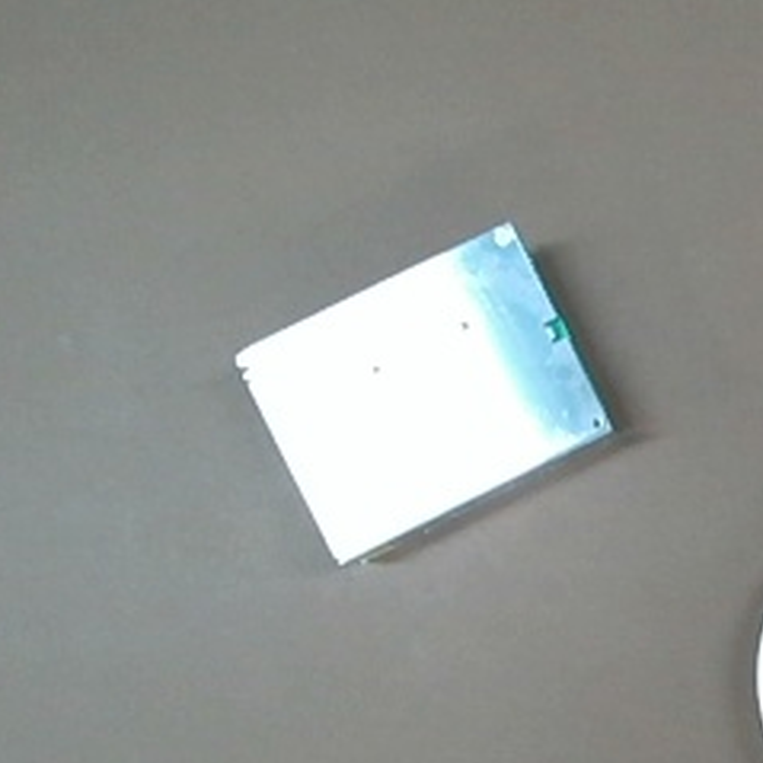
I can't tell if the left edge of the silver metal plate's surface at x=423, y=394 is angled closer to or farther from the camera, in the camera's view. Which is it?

Farther.

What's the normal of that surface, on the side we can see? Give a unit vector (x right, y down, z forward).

[-0.25, -0.08, -0.97]

